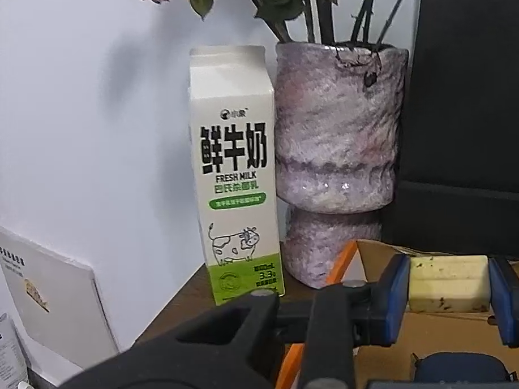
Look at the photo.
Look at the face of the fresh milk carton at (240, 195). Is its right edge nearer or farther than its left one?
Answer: farther
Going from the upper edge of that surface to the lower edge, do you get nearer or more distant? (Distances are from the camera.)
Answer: more distant
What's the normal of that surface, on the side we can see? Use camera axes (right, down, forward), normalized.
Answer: x=0.20, y=0.35, z=-0.92
